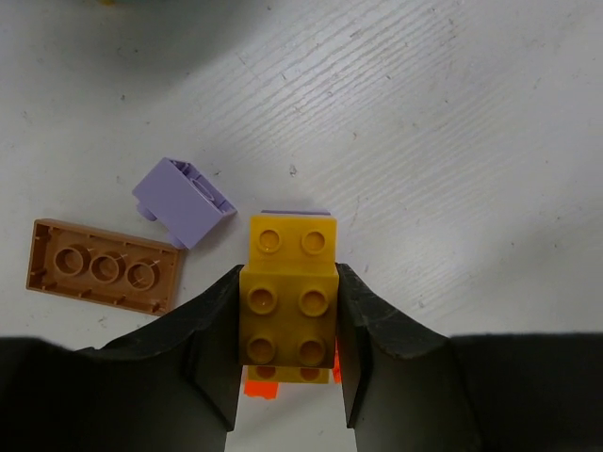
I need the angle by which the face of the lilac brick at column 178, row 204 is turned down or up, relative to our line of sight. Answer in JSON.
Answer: {"direction": "down", "degrees": 3}
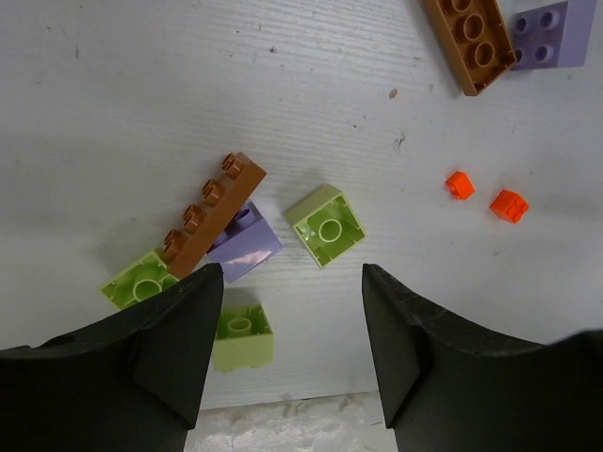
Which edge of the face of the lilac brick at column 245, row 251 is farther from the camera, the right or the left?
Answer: The right edge.
